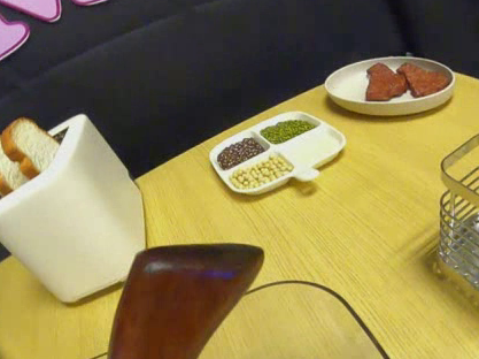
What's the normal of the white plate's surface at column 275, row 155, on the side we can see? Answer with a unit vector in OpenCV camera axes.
(-0.36, -0.76, -0.54)
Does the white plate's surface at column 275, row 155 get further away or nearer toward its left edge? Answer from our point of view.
further away
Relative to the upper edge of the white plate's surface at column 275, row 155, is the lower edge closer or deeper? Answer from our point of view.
closer
